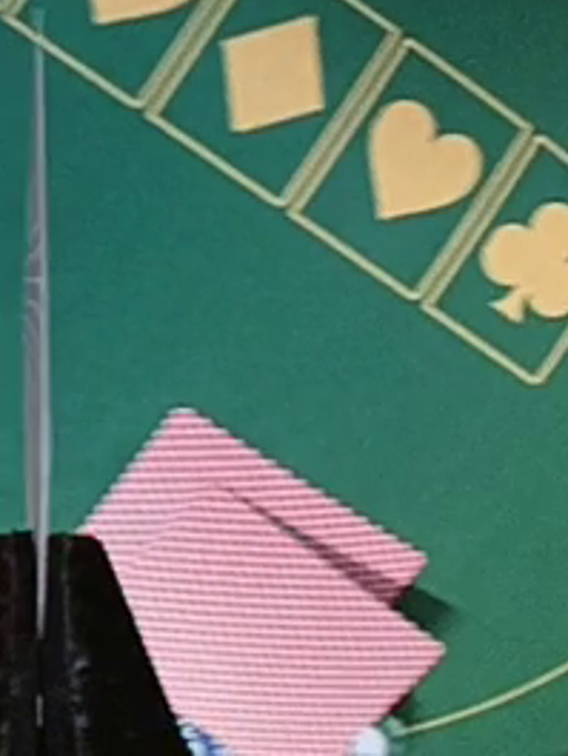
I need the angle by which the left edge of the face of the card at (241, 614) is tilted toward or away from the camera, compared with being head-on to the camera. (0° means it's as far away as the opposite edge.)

Toward the camera by 1°

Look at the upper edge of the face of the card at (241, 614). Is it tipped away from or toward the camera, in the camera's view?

Toward the camera

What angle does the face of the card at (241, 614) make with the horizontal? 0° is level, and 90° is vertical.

6°

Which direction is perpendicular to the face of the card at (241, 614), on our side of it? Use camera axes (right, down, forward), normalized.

(0.07, 0.21, -0.98)

